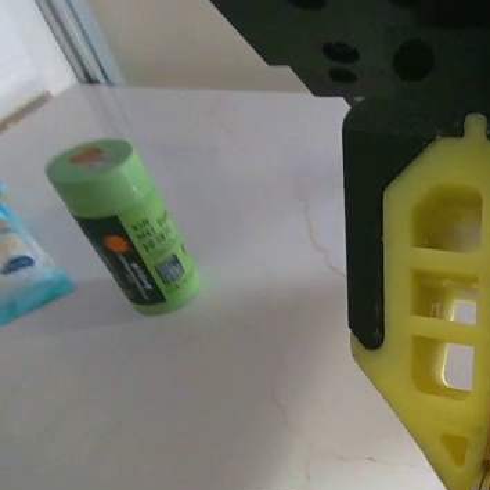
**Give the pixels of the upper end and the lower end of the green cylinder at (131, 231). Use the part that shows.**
(79, 144) and (176, 308)

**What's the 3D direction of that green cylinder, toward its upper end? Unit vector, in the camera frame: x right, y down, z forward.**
x=-0.30, y=-0.79, z=-0.53

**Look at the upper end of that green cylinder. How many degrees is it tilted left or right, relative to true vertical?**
1 deg left

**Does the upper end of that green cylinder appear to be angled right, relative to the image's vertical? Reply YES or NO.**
NO

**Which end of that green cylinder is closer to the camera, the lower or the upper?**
the upper end

